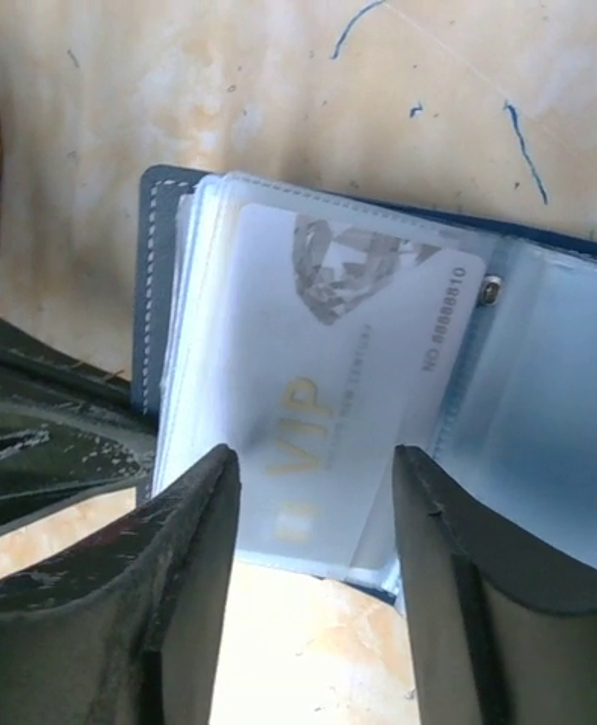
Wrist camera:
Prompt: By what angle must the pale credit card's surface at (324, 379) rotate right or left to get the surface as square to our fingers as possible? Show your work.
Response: Normal (right, down, forward): [-0.07, 0.32, -0.94]
Fingers: [0.03, -0.76, 0.65]
Result: Turn it 2 degrees right

